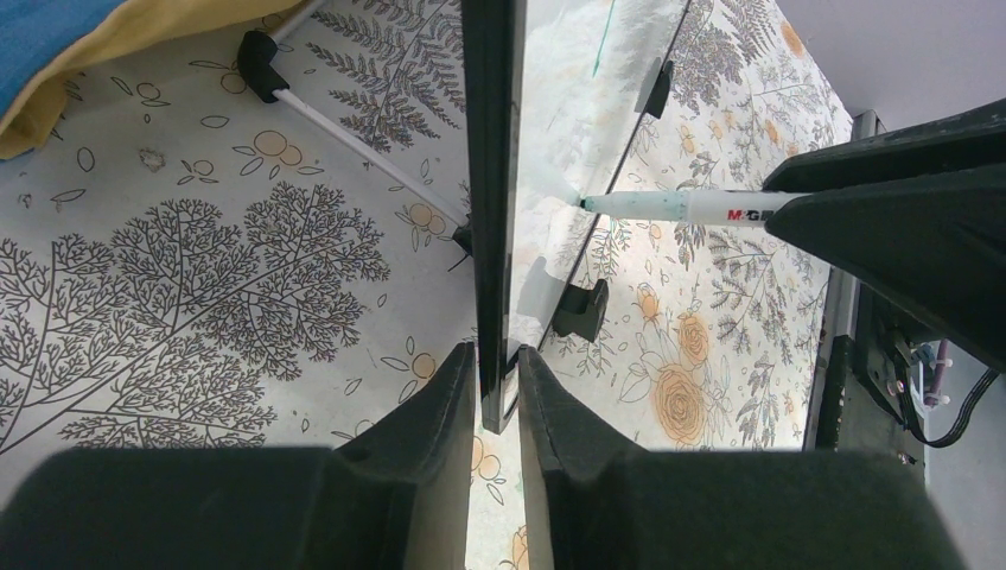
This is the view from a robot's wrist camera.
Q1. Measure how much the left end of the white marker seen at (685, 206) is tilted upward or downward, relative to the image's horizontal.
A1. 1° up

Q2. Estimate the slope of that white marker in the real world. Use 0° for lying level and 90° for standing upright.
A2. 55°

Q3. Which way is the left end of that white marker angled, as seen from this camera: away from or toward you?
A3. away

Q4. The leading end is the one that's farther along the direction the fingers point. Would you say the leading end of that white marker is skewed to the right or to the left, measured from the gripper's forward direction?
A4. left

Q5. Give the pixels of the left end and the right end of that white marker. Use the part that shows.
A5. (581, 204) and (803, 209)

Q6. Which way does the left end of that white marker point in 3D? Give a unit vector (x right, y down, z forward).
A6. x=-0.89, y=-0.09, z=0.45

